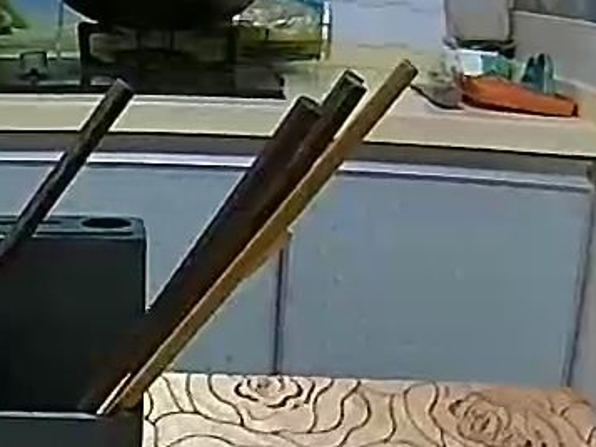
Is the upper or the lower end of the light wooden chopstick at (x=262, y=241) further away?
Lower
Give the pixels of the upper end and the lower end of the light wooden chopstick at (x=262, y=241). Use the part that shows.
(x=413, y=62) and (x=108, y=419)
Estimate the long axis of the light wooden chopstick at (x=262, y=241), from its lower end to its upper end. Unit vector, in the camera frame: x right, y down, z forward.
[0.63, -0.72, -0.30]
